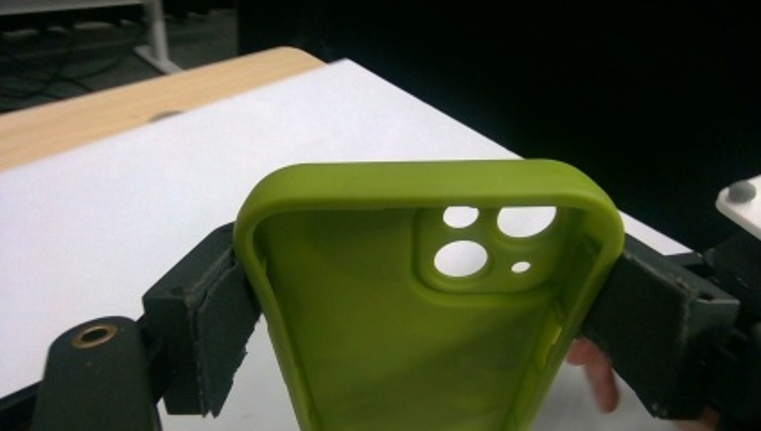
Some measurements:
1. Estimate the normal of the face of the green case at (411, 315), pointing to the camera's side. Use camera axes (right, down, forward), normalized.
[0.04, 0.51, -0.86]
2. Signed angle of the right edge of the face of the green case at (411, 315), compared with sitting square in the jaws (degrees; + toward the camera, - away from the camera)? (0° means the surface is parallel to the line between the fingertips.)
-2
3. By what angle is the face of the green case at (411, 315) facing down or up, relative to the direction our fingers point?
Down by 13°.
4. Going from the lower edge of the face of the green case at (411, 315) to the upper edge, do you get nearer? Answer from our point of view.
Yes.
